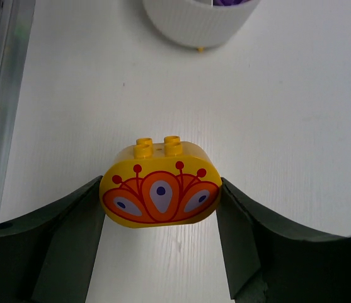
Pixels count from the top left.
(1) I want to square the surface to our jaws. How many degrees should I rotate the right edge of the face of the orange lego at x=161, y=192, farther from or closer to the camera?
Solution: Turn it 3 degrees closer to the camera
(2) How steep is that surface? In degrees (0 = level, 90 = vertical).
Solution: 25 degrees
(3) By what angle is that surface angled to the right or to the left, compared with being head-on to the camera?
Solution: 0 degrees
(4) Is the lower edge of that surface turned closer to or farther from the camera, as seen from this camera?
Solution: Farther from the camera
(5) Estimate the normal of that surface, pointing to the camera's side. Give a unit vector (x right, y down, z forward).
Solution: (0.06, 0.27, -0.96)
